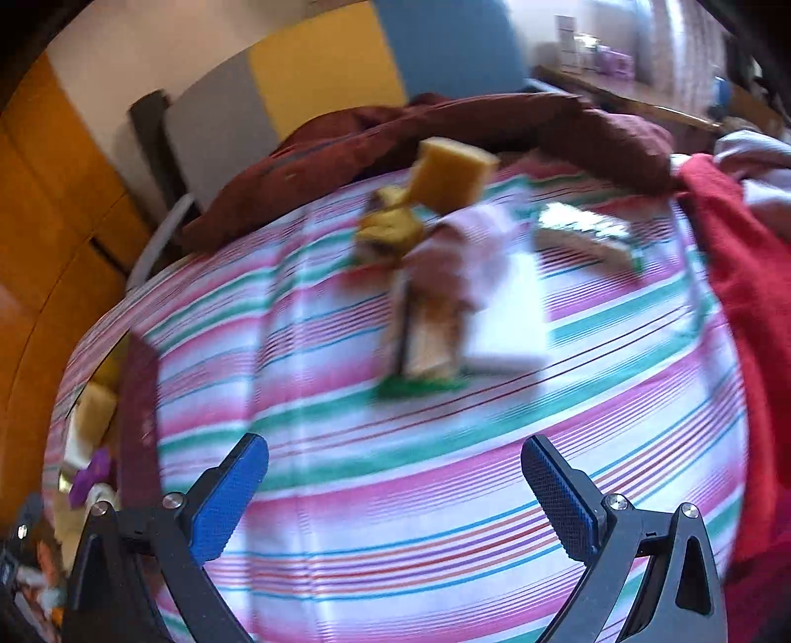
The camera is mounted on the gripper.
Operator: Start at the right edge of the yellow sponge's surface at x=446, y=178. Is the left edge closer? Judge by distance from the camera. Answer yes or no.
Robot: No
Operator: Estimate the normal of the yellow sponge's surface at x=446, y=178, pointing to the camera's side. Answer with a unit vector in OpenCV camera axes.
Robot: x=-0.53, y=0.45, z=-0.71
